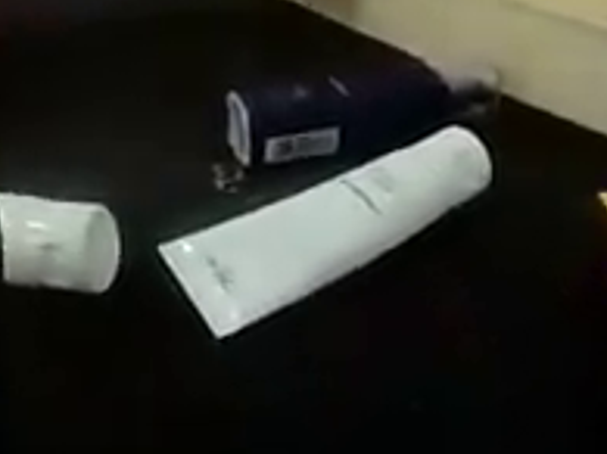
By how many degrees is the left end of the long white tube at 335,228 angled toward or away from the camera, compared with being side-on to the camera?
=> 17° toward
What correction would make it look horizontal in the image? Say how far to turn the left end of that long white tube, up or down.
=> turn it 26° up
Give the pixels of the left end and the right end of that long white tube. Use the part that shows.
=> 180,297 and 484,147
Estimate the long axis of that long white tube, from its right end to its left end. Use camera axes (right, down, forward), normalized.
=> x=-0.87, y=0.43, z=-0.24
